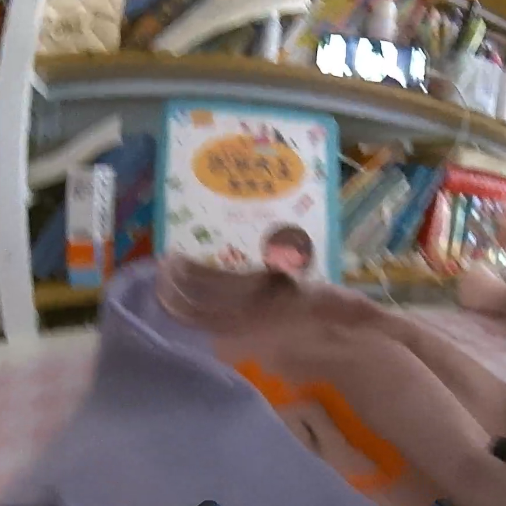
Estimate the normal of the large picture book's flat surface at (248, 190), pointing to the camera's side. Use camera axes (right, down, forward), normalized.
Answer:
x=0.30, y=-0.13, z=-0.95
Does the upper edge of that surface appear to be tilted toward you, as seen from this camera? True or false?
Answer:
False.
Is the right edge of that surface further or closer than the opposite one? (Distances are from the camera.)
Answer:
Further.
